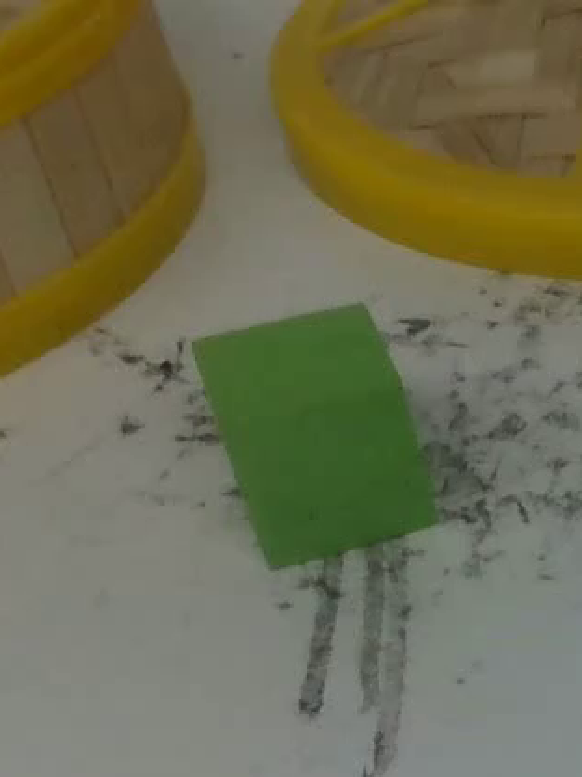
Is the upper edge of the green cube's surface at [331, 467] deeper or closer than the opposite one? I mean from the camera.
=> Closer
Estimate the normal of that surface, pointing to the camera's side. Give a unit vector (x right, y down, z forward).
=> [0.09, 0.48, -0.87]
